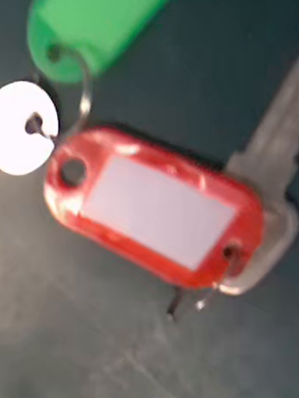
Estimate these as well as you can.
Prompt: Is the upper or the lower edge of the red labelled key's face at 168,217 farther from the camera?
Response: the lower edge

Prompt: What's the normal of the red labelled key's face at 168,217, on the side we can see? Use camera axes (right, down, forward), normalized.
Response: (-0.04, 0.14, -0.99)

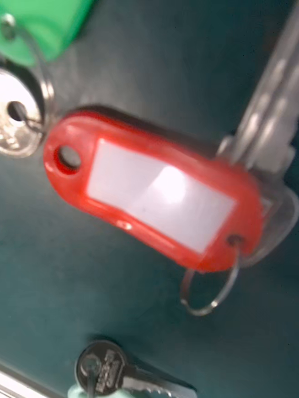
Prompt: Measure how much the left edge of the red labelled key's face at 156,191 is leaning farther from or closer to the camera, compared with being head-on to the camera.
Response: farther from the camera by 7 deg

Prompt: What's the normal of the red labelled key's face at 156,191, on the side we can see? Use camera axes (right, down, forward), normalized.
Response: (-0.13, 0.36, -0.92)

